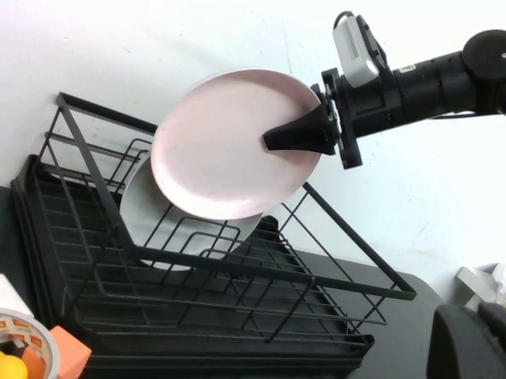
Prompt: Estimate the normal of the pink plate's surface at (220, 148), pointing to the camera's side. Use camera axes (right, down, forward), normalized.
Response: (0.36, 0.55, -0.75)

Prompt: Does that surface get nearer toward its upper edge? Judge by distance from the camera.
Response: Yes

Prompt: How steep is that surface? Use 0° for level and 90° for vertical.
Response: 89 degrees

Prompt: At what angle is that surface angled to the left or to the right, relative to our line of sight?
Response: 21 degrees to the right

